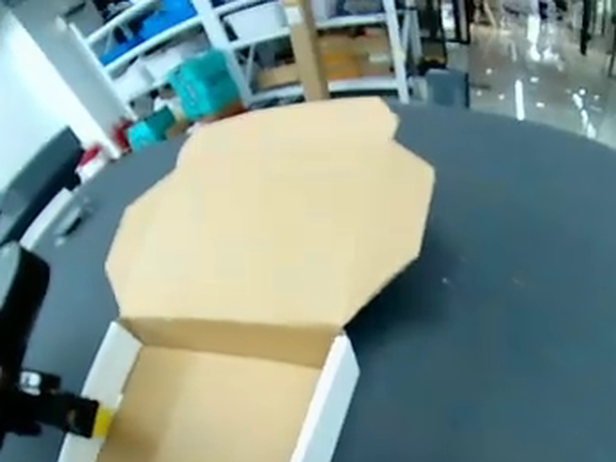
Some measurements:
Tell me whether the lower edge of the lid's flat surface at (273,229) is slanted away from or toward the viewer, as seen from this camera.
toward the viewer
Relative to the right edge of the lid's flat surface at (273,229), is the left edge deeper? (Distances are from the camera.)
yes
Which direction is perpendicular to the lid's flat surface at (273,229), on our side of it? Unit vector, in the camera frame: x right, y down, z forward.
(-0.41, -0.50, -0.76)
